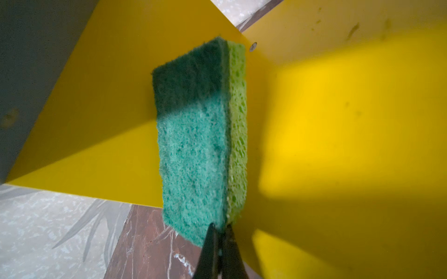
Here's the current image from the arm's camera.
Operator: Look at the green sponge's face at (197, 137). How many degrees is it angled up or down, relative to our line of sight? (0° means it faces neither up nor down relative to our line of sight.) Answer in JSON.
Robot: {"direction": "down", "degrees": 9}
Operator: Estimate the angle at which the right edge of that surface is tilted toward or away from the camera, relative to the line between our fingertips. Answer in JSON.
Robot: {"direction": "toward", "degrees": 43}
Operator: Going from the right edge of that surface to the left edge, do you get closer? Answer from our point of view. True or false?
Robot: false
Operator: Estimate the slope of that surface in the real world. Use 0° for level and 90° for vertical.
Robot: 29 degrees
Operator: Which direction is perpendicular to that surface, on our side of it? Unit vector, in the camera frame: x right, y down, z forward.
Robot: x=-0.64, y=0.11, z=-0.76
